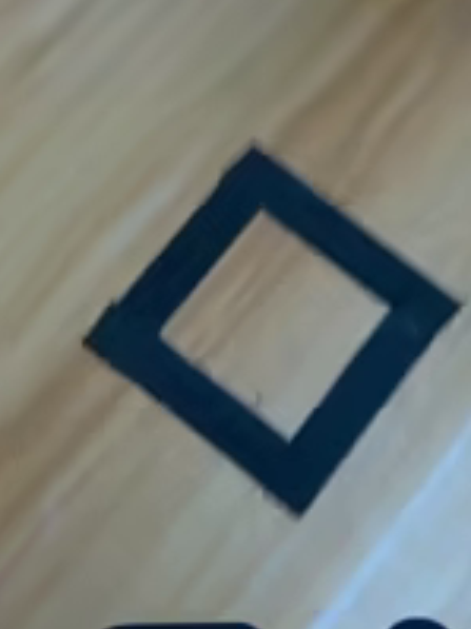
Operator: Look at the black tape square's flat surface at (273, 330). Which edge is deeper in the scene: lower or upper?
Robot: The upper edge.
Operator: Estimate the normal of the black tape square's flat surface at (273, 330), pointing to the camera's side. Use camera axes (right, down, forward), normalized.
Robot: (0.00, -0.25, -0.97)
